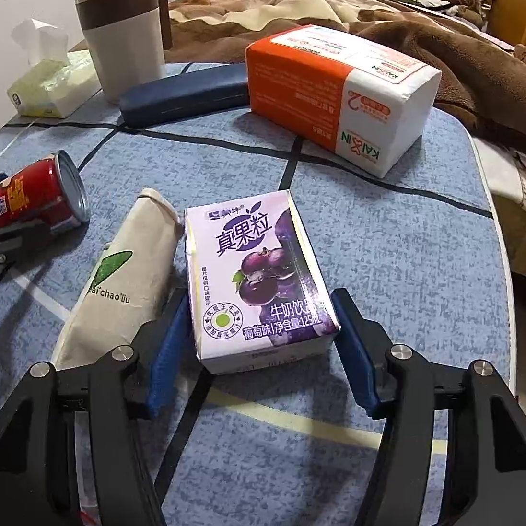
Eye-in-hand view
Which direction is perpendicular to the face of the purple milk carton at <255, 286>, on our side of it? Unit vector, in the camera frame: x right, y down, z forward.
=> (-0.07, -0.55, -0.83)
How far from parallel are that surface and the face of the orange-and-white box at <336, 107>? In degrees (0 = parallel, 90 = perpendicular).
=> 90°
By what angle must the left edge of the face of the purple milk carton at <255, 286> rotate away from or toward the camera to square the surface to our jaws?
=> turn it toward the camera by 5°
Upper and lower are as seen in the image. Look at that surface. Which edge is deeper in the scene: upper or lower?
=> upper
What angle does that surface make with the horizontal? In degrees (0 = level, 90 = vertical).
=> 4°
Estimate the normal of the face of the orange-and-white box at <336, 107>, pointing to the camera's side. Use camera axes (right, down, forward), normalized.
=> (-0.68, 0.64, -0.37)
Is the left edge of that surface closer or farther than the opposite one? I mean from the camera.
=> farther
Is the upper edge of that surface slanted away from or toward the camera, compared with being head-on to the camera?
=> toward
